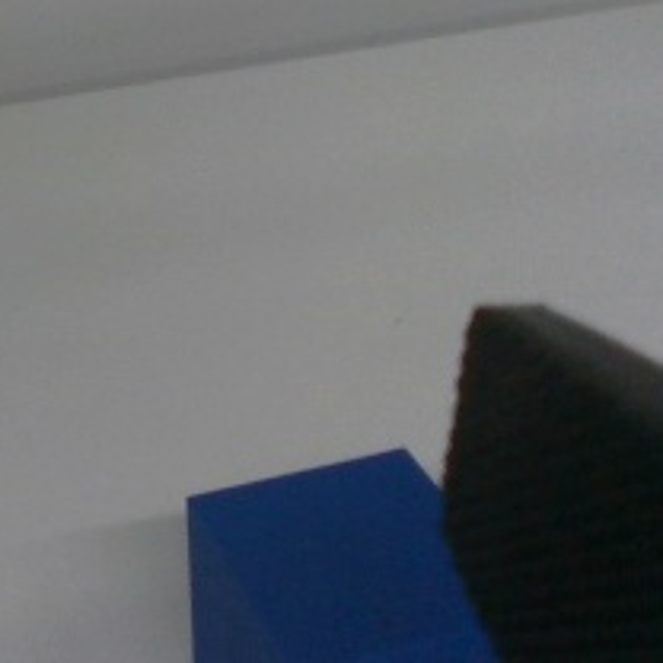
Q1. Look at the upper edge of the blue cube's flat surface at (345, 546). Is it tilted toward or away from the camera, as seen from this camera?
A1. Away

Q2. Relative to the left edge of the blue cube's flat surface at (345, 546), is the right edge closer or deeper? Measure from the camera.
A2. Deeper

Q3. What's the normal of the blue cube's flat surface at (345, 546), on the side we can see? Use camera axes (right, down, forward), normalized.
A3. x=0.09, y=-0.78, z=-0.61

